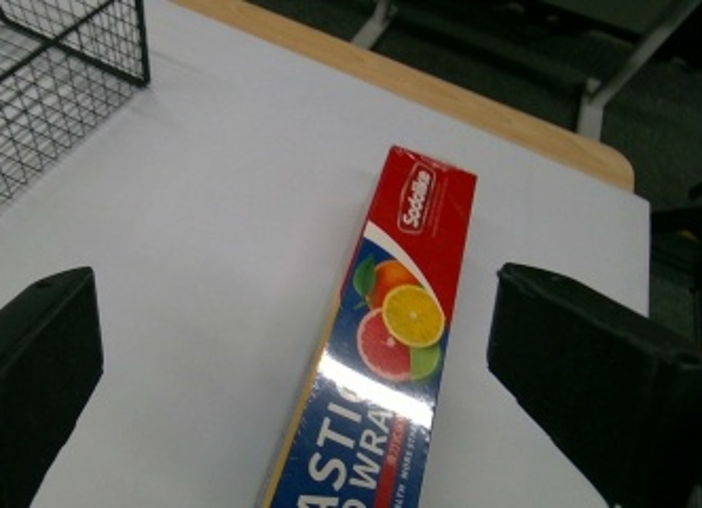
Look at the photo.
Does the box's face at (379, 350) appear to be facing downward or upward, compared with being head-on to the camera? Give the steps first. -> Normal (right, down, forward): (0.30, -0.52, -0.80)
Result: Upward
